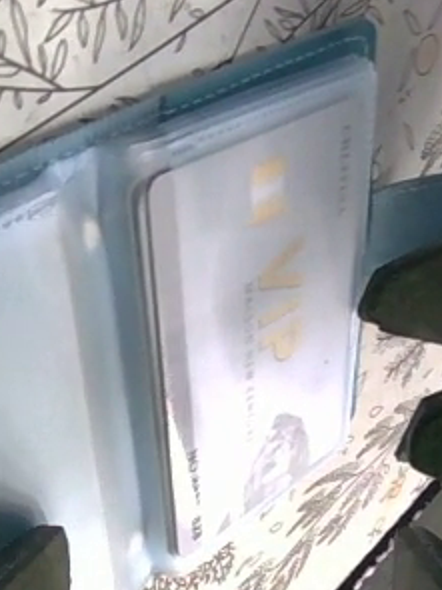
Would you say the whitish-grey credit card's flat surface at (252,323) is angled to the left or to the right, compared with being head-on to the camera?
to the right
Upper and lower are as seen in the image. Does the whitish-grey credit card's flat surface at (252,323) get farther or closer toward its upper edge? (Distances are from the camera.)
closer
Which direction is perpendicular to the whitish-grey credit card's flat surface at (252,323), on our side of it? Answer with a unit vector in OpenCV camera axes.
[0.72, 0.34, -0.60]
